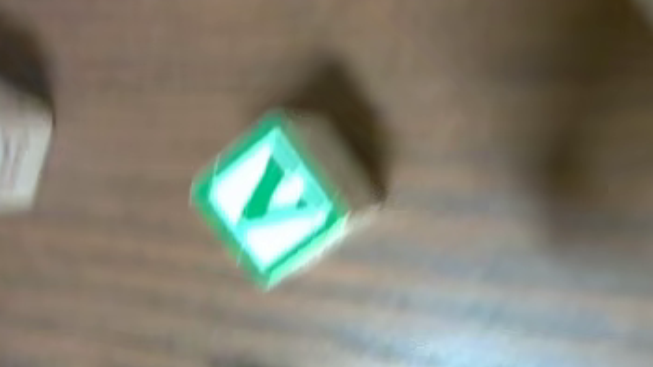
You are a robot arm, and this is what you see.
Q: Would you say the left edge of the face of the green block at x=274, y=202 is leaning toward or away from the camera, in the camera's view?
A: away
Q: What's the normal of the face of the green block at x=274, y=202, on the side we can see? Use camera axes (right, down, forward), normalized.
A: [-0.37, 0.05, -0.93]
